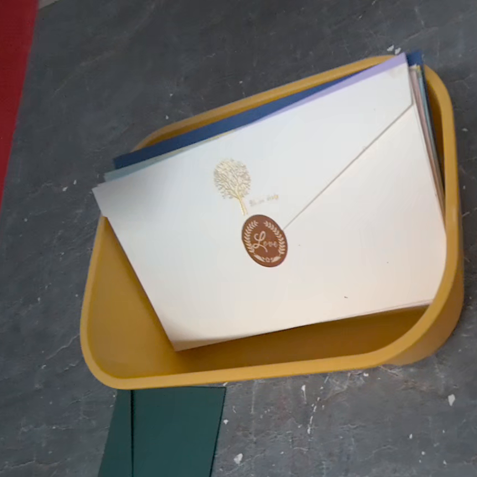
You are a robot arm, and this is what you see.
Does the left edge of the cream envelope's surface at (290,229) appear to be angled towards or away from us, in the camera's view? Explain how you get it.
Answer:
Normal (right, down, forward): [-0.63, 0.18, -0.76]
Result: Away
